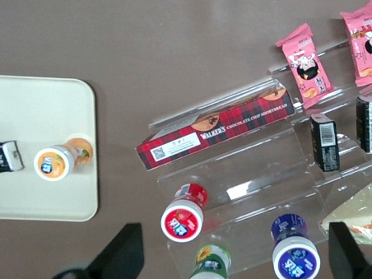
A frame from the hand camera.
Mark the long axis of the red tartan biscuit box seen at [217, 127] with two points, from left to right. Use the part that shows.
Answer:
[139, 157] and [290, 99]
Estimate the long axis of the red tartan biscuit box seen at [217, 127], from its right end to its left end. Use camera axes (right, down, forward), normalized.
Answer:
x=-0.90, y=0.35, z=0.27
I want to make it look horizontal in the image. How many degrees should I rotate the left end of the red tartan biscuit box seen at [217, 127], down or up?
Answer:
Turn it up by 21°.
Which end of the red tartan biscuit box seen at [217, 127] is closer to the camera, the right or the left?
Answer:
The right end.
